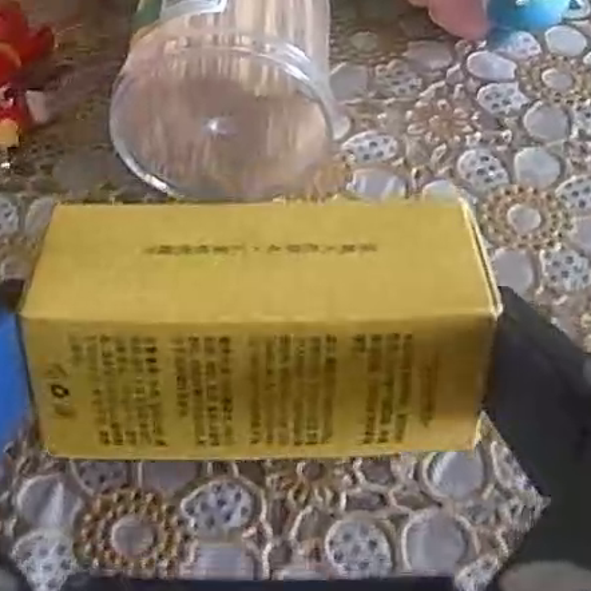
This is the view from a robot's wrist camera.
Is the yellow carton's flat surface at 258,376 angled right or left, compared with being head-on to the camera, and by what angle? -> right by 1 deg
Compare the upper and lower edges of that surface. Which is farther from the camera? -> the lower edge
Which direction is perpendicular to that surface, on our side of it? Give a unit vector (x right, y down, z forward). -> [0.04, 0.57, -0.82]
